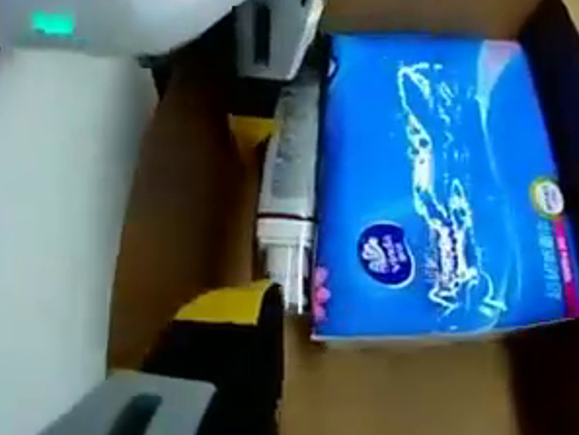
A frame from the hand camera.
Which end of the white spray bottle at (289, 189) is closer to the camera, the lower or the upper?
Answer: The lower end
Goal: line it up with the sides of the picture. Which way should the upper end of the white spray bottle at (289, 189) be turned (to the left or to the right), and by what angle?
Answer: Turn it 4° to the left
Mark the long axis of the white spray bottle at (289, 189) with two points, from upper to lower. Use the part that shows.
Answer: (302, 65) and (285, 312)
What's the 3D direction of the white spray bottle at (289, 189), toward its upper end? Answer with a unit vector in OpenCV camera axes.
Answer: x=0.07, y=-0.96, z=0.28
